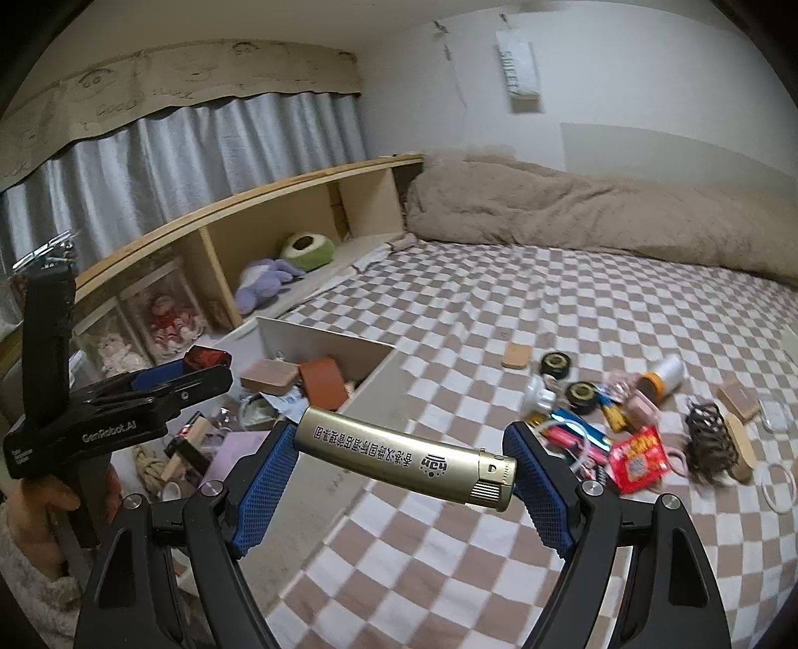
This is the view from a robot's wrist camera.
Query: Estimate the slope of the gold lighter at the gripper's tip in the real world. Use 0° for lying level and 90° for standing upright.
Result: 10°
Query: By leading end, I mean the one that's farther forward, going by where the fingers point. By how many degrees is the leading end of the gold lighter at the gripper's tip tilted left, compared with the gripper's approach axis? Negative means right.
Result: 71
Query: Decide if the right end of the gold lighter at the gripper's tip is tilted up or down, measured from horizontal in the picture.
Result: Down
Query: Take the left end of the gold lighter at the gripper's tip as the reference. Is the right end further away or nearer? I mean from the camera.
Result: Nearer
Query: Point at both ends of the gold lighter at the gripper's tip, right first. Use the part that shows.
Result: (513, 489) and (297, 425)
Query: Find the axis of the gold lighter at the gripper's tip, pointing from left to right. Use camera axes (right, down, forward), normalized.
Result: x=0.94, y=0.18, z=-0.30
